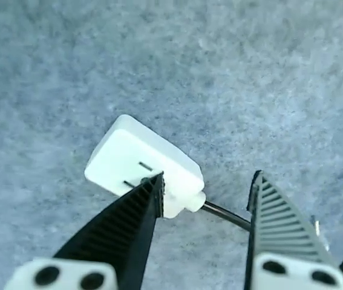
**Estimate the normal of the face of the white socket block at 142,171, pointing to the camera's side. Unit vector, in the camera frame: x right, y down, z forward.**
(0.00, 0.51, -0.86)

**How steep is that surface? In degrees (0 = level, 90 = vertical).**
1 degree

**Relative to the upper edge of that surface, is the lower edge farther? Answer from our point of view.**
yes

